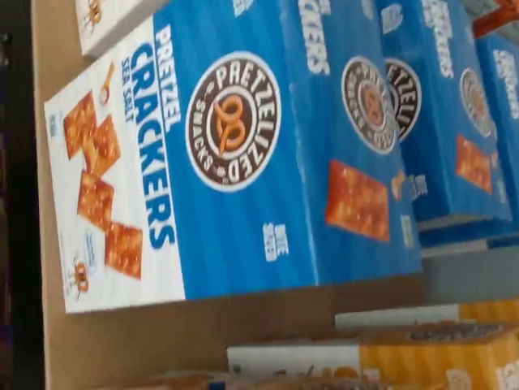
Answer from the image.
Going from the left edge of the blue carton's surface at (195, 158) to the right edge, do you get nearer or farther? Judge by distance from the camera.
nearer
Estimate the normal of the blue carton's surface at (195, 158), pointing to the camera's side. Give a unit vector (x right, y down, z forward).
[-0.70, -0.04, -0.72]
